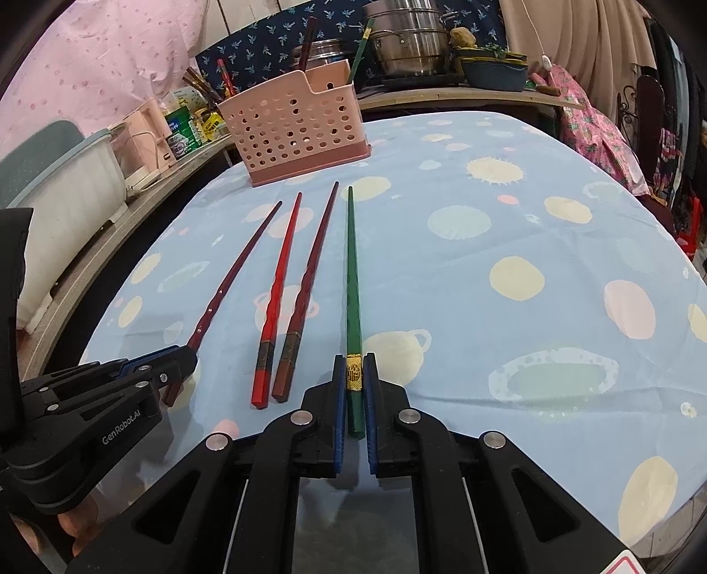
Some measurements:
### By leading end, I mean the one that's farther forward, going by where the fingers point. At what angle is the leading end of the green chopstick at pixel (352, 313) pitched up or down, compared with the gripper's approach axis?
up by 29 deg

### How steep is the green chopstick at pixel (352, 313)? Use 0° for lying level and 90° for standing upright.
2 deg

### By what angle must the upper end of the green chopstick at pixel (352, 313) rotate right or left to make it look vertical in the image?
turn it right by 1 deg

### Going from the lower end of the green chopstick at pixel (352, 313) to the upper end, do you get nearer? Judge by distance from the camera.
no

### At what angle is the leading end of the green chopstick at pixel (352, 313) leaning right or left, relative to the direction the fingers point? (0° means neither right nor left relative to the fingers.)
left by 2 deg

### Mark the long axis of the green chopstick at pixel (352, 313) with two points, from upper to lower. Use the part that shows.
(350, 186) and (355, 439)

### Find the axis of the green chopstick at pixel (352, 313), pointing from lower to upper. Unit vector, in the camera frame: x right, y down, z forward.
x=-0.02, y=-0.67, z=0.74

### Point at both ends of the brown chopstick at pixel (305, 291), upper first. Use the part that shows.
(337, 181) and (279, 402)

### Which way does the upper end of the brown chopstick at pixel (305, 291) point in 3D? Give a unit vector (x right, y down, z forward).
x=0.07, y=-0.71, z=0.70

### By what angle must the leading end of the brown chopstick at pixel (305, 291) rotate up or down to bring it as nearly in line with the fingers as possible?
turn it down by 33 deg

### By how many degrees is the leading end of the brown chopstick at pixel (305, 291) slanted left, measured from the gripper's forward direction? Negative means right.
-5

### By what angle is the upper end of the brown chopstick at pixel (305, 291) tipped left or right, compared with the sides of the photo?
right by 15 deg

